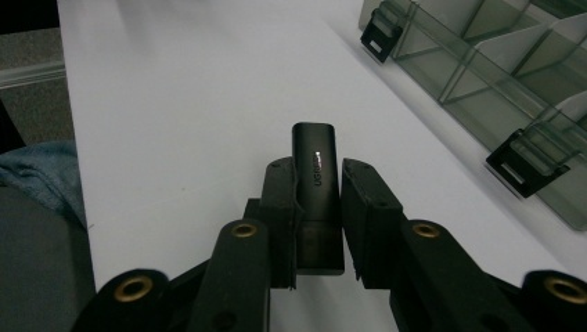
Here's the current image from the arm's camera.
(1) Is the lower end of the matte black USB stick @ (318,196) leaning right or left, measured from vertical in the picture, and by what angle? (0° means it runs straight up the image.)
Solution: Right by 5 deg
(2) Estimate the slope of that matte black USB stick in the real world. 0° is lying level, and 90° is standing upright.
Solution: 8 deg
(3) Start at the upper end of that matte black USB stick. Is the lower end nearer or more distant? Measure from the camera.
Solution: Nearer
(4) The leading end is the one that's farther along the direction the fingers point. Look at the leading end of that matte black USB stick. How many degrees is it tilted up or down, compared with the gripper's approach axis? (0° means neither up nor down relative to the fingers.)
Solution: Up by 44 deg
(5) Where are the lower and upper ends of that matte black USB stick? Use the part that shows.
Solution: (325,274) and (312,122)
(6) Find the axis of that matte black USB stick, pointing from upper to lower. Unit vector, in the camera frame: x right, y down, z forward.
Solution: (0.04, 0.89, -0.46)
